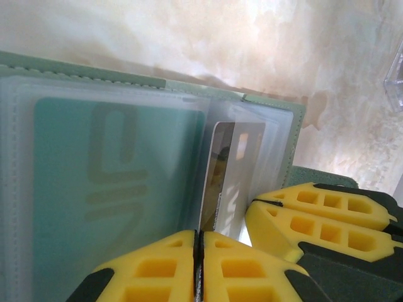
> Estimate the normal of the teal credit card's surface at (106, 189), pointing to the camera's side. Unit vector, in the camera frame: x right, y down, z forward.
[0.67, 0.29, -0.68]
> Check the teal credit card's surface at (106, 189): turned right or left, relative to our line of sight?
Right
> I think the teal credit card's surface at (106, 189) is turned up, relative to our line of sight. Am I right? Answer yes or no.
No
